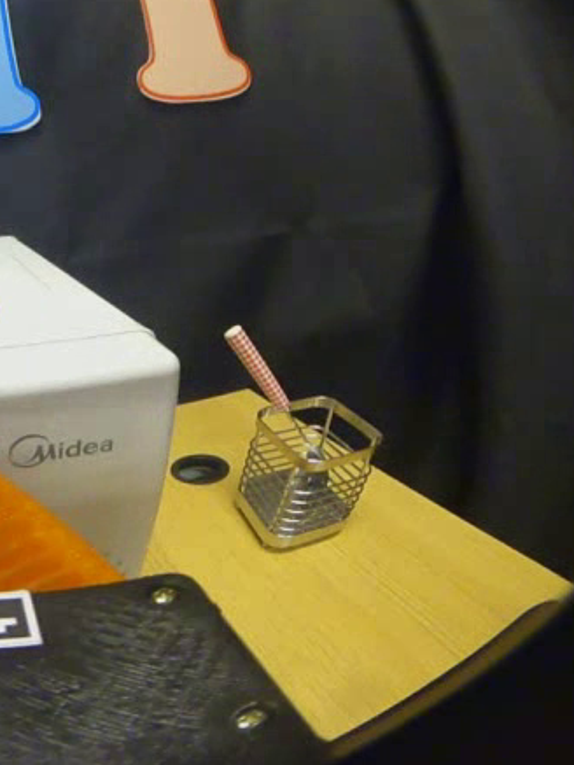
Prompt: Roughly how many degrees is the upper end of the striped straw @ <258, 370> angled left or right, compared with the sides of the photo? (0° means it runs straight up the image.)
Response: left by 34 degrees

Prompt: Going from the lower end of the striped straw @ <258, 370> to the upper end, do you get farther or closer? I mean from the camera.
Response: closer

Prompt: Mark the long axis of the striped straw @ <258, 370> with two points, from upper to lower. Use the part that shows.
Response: <229, 328> and <285, 412>

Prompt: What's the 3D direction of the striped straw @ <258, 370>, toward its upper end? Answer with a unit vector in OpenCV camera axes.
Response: x=-0.44, y=-0.72, z=-0.53

